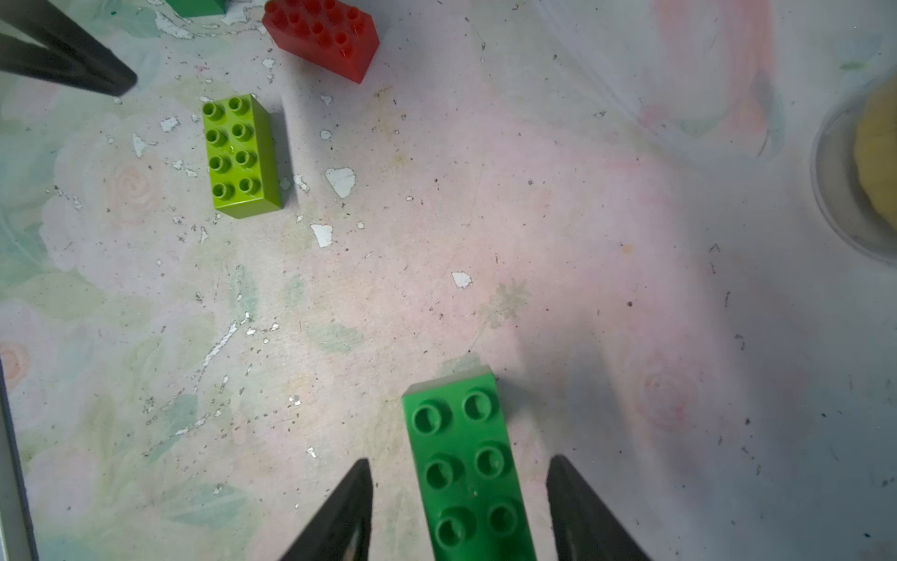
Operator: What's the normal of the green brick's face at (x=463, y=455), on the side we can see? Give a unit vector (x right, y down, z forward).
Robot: [-0.05, -0.16, -0.99]
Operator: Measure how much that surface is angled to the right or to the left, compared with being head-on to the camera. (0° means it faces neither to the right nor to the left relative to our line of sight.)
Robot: 0°
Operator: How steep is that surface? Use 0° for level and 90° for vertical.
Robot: 2°
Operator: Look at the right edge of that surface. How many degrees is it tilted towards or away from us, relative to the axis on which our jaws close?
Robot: towards by 2°
